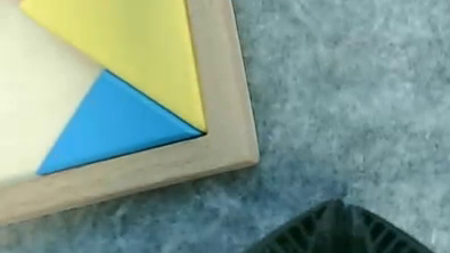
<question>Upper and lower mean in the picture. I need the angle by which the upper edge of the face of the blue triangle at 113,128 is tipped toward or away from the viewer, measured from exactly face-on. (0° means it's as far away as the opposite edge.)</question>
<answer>6° away</answer>
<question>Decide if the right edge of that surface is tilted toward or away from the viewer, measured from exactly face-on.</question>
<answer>toward</answer>
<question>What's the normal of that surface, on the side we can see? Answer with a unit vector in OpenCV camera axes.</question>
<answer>x=-0.40, y=-0.10, z=-0.91</answer>
